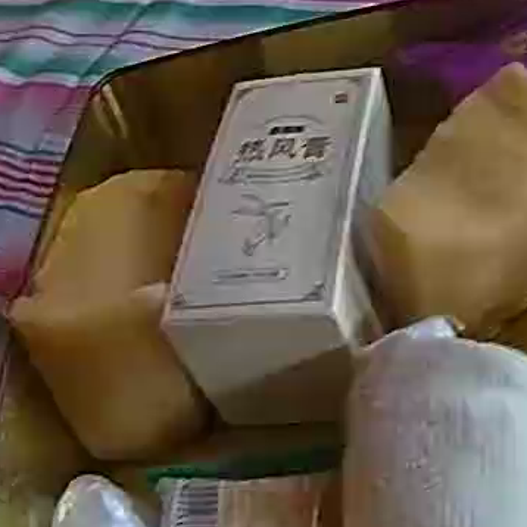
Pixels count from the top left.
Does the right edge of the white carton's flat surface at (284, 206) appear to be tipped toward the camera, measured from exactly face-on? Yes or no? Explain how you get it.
Normal (right, down, forward): [-0.31, -0.64, -0.70]
Result: yes
